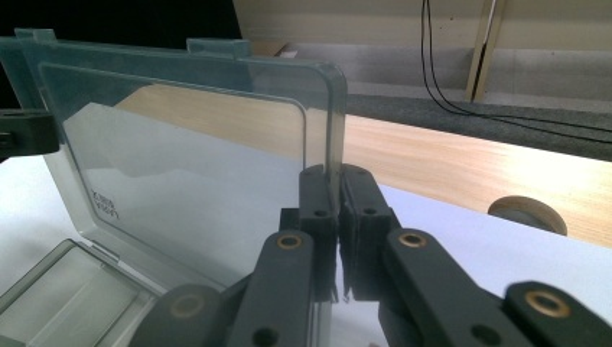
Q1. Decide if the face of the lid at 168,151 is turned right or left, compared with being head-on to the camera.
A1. Left

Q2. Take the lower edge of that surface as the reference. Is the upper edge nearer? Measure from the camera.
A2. Yes

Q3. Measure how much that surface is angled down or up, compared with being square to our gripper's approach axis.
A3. Down by 10°

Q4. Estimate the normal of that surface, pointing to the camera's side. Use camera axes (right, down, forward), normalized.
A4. [-0.45, 0.41, -0.80]

